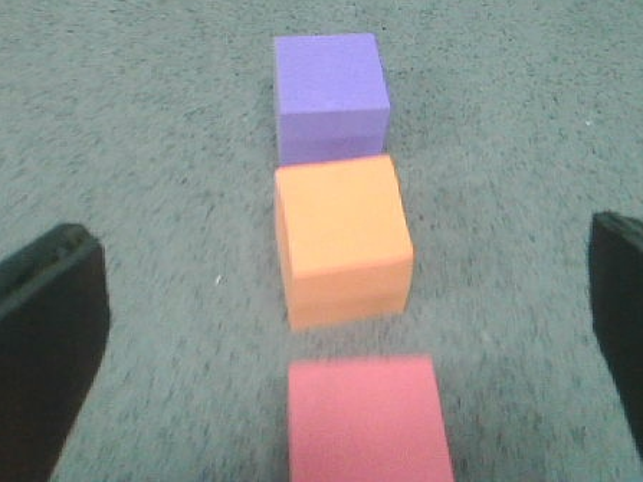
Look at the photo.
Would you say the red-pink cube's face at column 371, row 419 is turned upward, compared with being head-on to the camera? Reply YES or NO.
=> YES
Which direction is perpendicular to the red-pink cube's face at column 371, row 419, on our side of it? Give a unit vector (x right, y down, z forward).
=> [0.04, -0.49, -0.87]
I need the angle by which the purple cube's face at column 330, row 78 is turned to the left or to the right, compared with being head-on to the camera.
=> To the right by 4 degrees.
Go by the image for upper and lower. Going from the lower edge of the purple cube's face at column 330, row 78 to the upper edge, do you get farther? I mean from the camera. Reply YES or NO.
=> YES
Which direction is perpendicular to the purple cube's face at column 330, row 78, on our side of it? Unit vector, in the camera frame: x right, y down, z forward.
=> [0.04, -0.50, -0.87]
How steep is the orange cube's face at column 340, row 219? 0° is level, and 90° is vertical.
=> 1 degree.
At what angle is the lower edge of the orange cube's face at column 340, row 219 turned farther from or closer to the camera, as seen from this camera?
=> Closer to the camera by 31 degrees.
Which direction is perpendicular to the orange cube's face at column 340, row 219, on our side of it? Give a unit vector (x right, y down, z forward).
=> [0.02, -0.49, -0.87]
